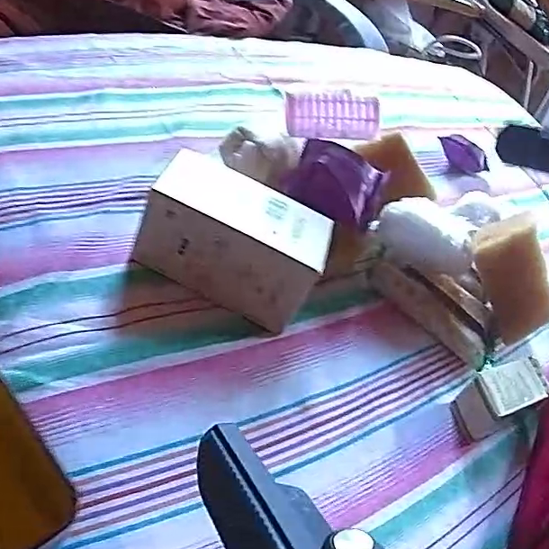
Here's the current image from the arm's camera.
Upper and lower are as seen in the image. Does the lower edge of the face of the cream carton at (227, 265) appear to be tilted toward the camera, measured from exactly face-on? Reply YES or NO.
NO

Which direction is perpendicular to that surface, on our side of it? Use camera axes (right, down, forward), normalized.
x=-0.21, y=0.56, z=-0.80

